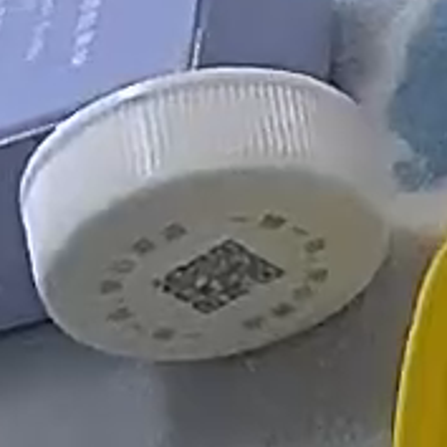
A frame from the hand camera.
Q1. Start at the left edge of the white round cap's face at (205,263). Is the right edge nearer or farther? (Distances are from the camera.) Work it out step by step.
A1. Normal (right, down, forward): [0.14, 0.81, -0.56]
Result: farther

